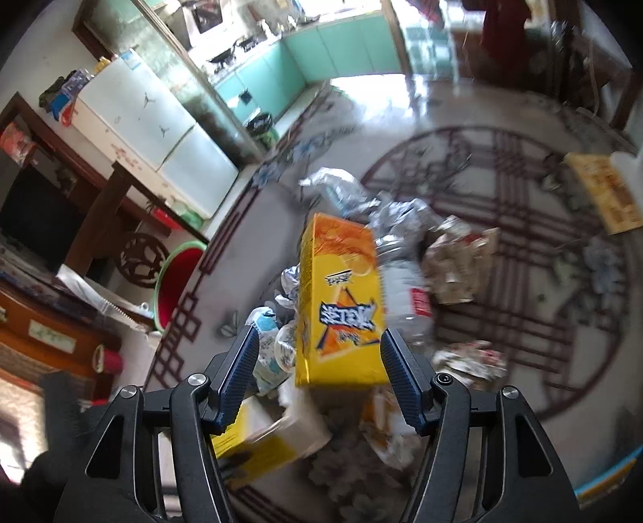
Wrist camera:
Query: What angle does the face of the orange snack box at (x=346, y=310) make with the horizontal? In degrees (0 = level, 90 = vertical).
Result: 37°
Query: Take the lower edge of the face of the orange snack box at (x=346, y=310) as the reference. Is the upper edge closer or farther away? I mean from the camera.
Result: farther away
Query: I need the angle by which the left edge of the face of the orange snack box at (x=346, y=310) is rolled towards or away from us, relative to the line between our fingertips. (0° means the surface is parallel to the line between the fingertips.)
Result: towards by 13°
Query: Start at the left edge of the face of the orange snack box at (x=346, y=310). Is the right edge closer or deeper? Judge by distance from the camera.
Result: deeper
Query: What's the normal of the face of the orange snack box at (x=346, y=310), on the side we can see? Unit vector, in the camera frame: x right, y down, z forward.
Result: x=0.24, y=-0.61, z=-0.76
